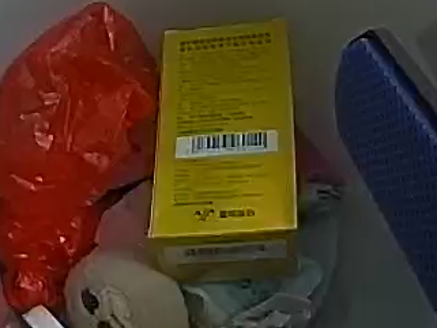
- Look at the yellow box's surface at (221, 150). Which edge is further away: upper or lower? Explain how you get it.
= Normal (right, down, forward): (-0.04, -0.40, -0.92)
Result: Upper
